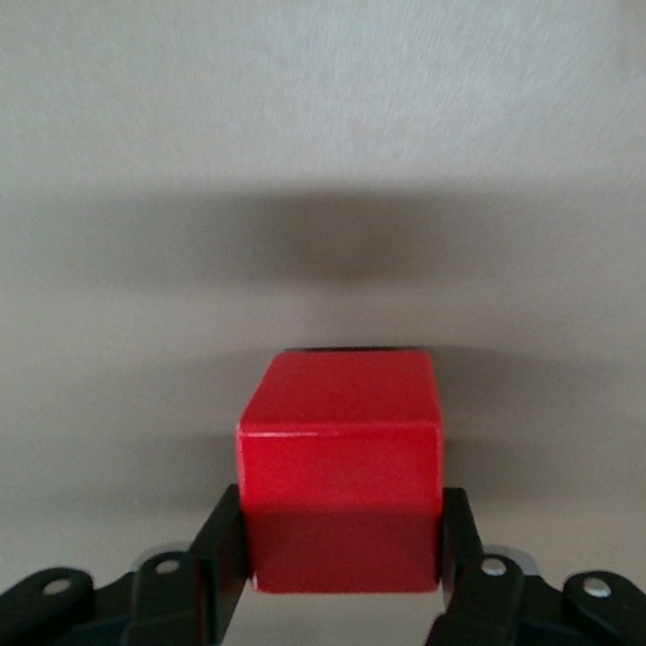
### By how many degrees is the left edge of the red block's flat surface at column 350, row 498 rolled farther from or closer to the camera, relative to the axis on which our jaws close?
1° farther

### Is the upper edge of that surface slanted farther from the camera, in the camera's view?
no

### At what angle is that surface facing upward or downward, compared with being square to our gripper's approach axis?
7° down

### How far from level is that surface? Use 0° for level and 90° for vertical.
3°

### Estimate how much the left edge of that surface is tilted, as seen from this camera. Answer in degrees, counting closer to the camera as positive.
-4

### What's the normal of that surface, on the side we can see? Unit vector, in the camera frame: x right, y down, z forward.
x=-0.11, y=0.24, z=-0.97

